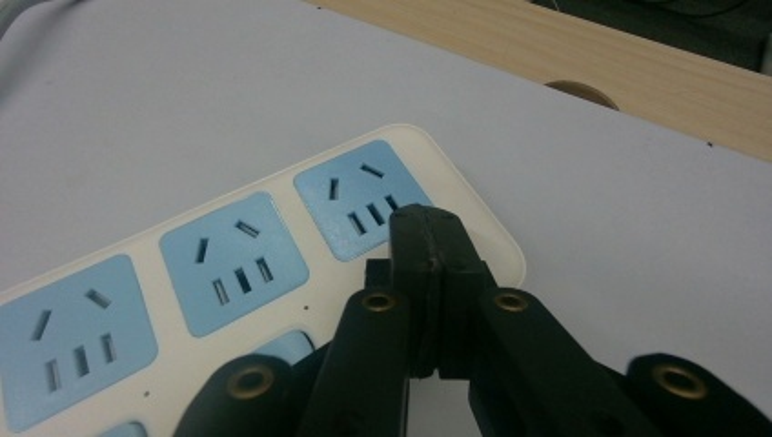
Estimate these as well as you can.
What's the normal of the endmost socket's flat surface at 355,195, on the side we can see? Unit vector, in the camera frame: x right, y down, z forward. [0.03, -0.48, -0.88]
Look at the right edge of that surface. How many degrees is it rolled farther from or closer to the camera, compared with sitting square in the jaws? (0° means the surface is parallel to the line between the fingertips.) farther from the camera by 1°
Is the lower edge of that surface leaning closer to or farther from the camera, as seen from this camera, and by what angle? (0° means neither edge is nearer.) closer to the camera by 32°
